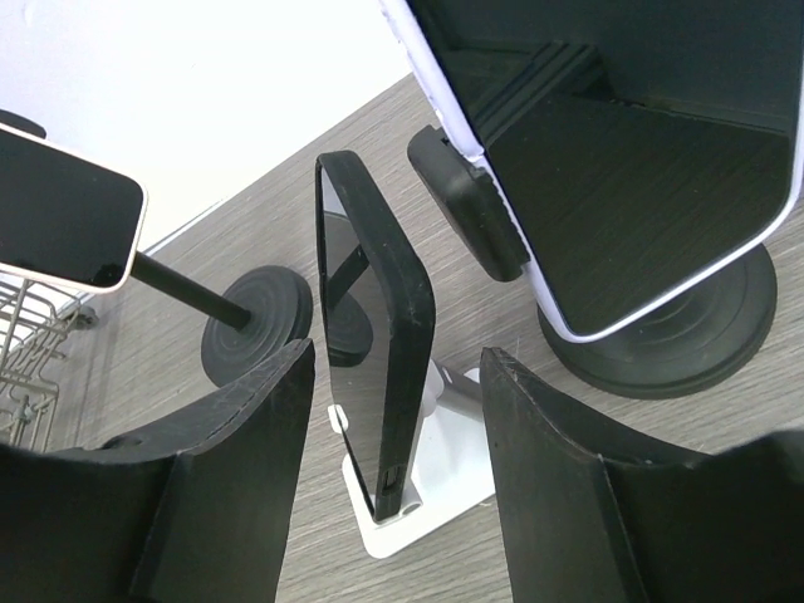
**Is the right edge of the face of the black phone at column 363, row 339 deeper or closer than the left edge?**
Closer.

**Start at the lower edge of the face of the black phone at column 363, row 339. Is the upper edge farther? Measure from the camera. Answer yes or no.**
No.

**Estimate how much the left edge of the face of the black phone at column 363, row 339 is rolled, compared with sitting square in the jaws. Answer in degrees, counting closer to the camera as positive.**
-67

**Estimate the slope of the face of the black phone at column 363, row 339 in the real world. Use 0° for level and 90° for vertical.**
53°.

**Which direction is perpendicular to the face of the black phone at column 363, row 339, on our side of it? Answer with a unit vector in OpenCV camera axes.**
(-0.92, 0.23, -0.30)

